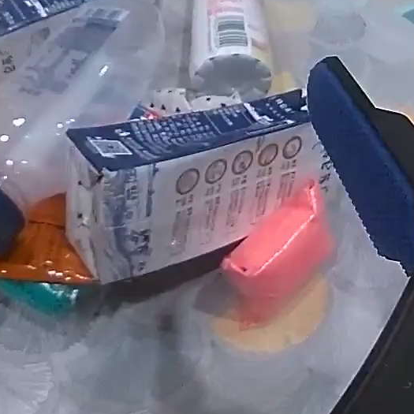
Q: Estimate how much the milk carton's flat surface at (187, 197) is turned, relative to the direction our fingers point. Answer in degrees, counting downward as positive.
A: -14
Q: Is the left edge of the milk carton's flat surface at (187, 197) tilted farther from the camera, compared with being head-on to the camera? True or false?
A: false
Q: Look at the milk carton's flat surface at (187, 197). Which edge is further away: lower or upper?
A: the lower edge
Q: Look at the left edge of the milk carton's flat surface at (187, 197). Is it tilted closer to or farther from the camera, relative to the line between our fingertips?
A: closer to the camera
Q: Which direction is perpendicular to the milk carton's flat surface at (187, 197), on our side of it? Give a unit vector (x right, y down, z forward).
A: (0.62, 0.45, -0.64)
